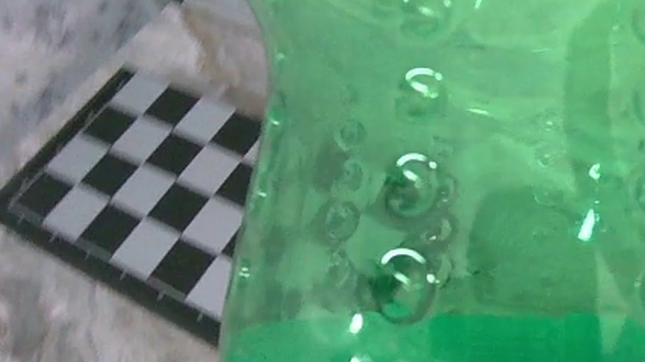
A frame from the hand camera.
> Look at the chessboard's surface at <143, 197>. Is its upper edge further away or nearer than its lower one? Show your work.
Normal (right, down, forward): x=-0.31, y=-0.55, z=-0.77
Result: further away
